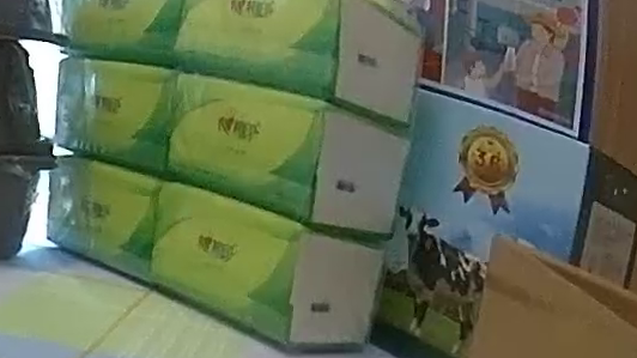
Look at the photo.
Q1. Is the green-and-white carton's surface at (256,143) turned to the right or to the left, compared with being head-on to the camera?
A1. to the left

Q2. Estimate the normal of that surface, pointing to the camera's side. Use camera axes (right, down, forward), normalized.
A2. (-0.61, -0.11, -0.79)

